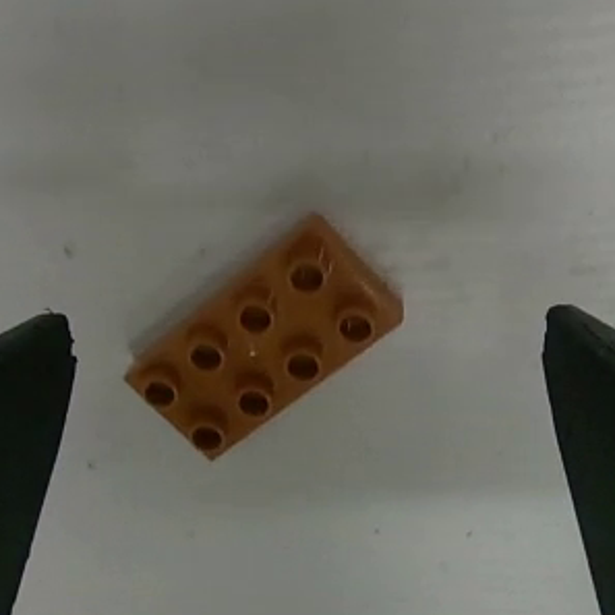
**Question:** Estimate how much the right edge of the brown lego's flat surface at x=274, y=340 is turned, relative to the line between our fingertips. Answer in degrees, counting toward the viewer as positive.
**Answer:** 10

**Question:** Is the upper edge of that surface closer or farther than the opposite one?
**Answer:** Closer.

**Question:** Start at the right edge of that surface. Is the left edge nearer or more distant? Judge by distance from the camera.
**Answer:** More distant.

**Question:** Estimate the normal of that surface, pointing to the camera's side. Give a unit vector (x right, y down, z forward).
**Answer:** [-0.21, 0.41, -0.89]

